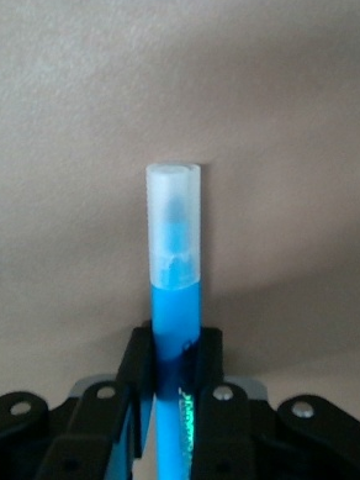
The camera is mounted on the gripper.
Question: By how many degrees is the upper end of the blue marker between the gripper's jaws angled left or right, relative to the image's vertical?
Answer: 0 deg.

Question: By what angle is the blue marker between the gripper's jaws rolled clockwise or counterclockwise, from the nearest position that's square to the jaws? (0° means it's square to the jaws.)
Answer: Clockwise by 1 deg.

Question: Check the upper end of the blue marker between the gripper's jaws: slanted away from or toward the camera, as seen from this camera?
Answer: Toward.

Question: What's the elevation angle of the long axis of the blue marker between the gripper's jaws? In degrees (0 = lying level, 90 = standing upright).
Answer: 4 deg.

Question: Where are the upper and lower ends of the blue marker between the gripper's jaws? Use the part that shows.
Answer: (174, 163) and (176, 479)

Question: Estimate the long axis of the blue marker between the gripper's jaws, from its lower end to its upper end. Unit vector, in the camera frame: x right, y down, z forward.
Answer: (-0.01, -0.95, -0.32)

